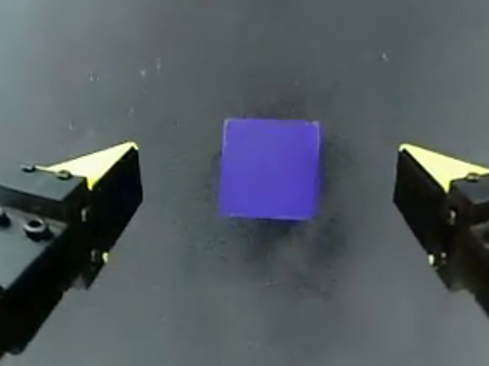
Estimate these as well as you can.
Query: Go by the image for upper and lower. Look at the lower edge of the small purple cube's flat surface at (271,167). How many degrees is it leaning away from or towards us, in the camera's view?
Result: 1 degree away from us
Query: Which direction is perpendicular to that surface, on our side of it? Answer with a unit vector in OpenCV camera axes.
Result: x=-0.13, y=0.06, z=-0.99
